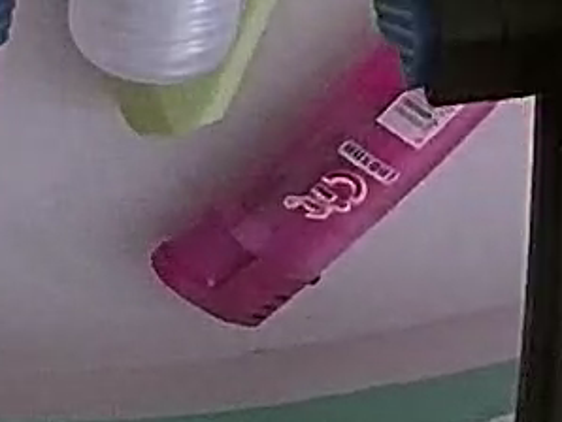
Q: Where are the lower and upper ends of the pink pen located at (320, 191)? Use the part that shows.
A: (195, 309) and (437, 65)
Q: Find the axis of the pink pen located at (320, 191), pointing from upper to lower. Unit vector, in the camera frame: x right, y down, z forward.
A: [-0.62, 0.70, 0.35]
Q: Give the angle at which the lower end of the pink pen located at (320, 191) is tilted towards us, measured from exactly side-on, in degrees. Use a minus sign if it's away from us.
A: -19
